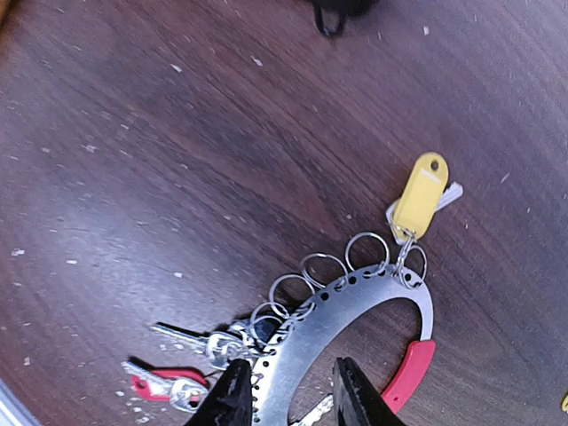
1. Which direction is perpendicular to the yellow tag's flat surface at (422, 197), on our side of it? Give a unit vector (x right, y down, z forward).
[-0.02, 0.02, -1.00]
